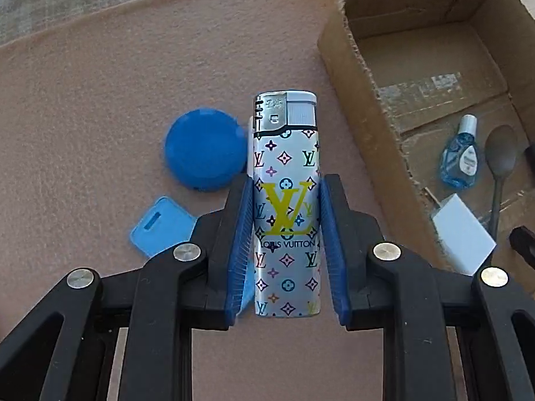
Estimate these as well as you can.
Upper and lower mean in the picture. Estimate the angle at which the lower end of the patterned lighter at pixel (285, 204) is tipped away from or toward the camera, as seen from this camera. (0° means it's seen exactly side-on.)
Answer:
2 degrees away
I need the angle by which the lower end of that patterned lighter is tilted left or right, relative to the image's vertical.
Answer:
2 degrees right
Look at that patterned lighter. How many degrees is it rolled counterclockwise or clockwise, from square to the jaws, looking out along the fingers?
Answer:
2 degrees counterclockwise
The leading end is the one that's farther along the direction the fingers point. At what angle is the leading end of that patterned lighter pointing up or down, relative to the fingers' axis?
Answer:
58 degrees up
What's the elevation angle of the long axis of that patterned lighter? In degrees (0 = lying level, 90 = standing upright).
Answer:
10 degrees
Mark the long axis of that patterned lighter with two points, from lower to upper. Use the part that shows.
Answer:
(288, 317) and (282, 90)
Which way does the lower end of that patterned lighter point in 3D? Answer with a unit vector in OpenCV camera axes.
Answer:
(0.02, 1.00, 0.01)
